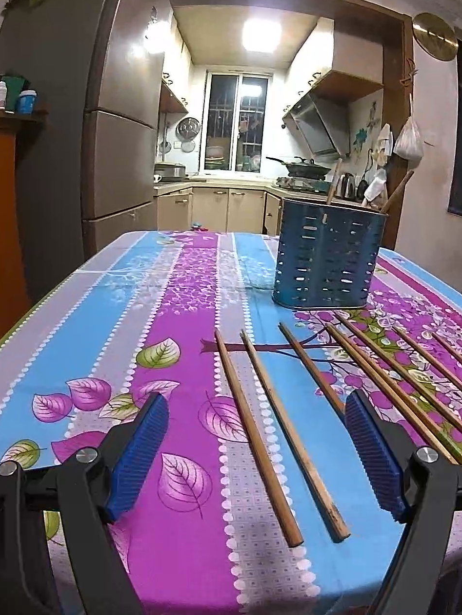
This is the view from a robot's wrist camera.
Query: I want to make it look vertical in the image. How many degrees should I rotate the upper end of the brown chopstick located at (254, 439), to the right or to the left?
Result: Turn it right by 21 deg
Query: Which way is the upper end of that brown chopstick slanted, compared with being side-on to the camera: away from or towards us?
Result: Away
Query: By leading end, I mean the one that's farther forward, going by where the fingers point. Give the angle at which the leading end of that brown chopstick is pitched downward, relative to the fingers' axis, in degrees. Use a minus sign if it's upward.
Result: -13
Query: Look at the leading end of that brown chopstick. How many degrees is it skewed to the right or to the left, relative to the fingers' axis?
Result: Left by 16 deg
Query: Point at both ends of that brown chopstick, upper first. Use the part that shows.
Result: (215, 329) and (297, 546)
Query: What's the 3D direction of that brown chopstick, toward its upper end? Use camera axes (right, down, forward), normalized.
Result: x=-0.21, y=-0.44, z=0.87
